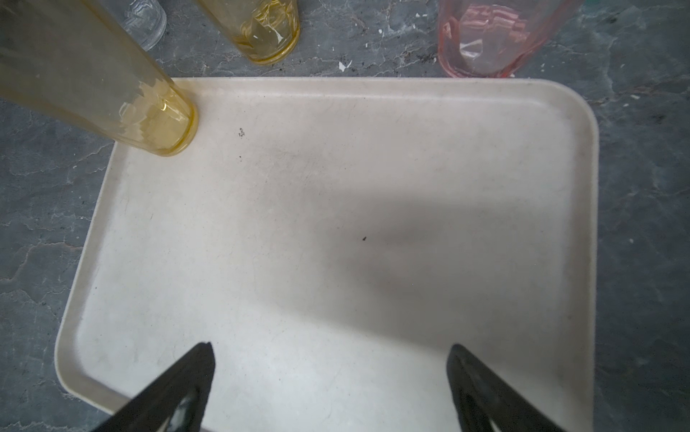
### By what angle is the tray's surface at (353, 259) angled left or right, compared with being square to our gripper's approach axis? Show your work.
Normal (right, down, forward): (-0.17, -0.18, -0.97)
Fingers: (-0.06, -0.45, 0.89)
Result: 17° left

